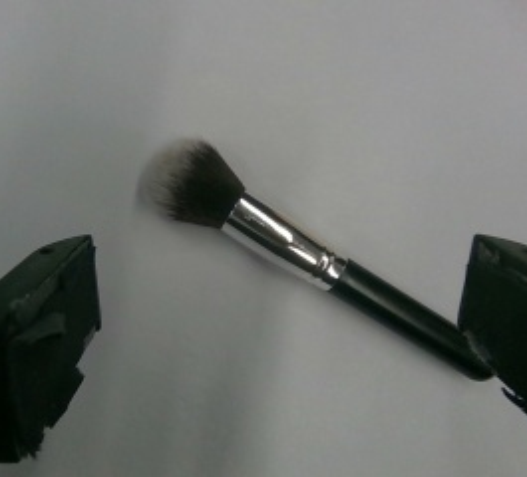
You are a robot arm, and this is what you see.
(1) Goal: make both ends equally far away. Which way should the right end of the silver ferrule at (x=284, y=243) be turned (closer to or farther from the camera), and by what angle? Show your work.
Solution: Ends: right (x=337, y=279); left (x=233, y=209)
Axis, left to right (right, down, forward): x=0.83, y=0.55, z=0.11
Result: turn it 9° closer to the camera
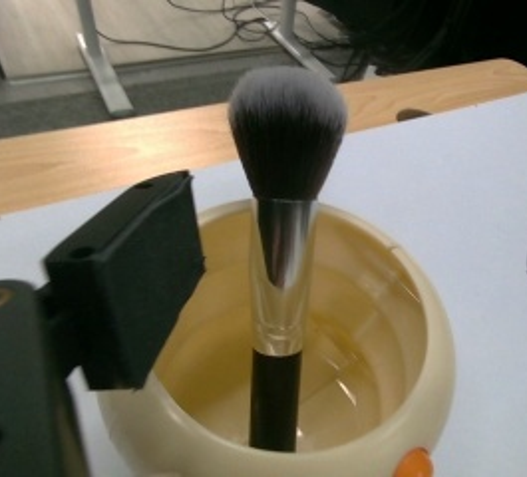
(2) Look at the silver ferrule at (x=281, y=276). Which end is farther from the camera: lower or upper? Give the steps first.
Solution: Ends: upper (x=284, y=200); lower (x=278, y=354)
Axis, lower to upper (right, down, forward): x=0.03, y=-0.97, z=-0.25
Result: lower
